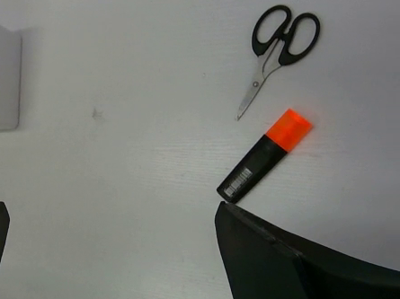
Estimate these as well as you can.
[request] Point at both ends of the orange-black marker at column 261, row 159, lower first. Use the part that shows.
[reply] column 223, row 197 and column 302, row 117
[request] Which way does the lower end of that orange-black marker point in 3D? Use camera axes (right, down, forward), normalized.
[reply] x=-0.65, y=0.74, z=0.17
